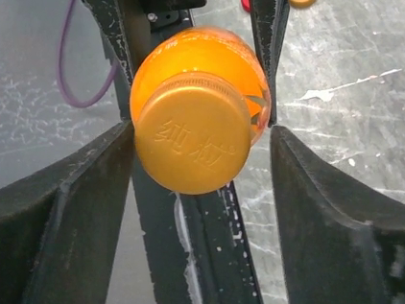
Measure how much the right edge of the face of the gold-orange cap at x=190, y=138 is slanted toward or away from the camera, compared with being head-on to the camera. Toward the camera by 6°.
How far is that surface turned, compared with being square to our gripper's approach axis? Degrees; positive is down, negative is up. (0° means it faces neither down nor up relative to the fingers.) -41
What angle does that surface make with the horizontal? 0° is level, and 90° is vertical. 26°.
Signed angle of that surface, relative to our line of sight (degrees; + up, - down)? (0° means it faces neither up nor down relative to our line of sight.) -16
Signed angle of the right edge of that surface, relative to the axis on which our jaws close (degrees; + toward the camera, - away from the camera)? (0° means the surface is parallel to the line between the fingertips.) 2
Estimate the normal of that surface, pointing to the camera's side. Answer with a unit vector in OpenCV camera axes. x=-0.07, y=0.31, z=-0.95
